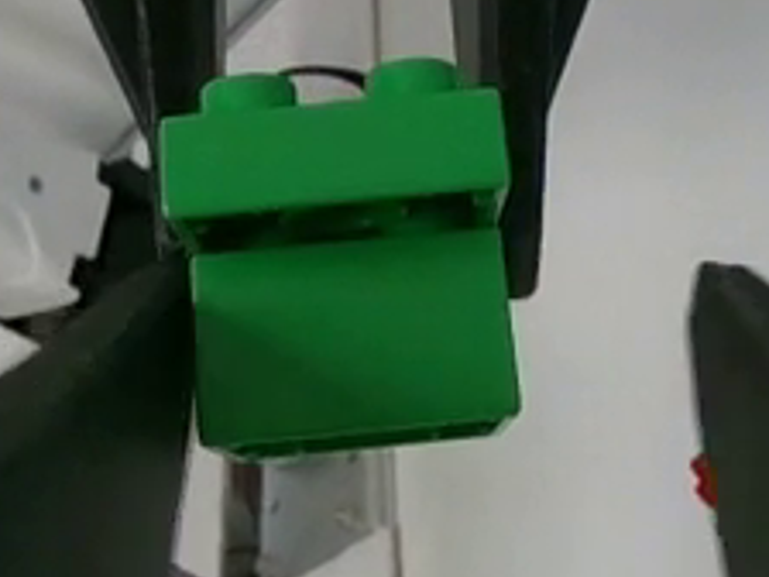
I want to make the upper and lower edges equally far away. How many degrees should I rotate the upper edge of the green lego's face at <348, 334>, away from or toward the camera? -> Turn it 4° away from the camera
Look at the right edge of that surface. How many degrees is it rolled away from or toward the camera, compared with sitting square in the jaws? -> 4° away
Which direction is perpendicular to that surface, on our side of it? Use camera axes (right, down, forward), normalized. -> [0.02, 0.03, -1.00]
